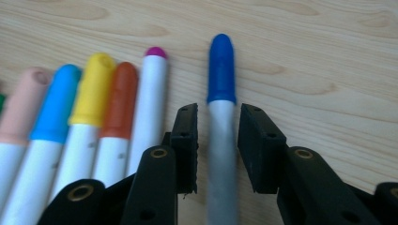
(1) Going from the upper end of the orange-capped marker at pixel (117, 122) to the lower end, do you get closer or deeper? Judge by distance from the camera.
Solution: closer
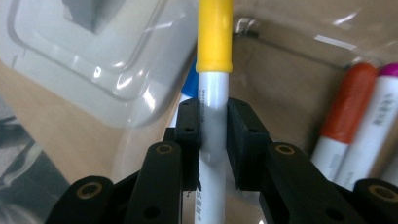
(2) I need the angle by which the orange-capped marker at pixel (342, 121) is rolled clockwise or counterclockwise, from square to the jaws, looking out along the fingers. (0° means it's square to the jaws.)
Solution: clockwise by 20 degrees
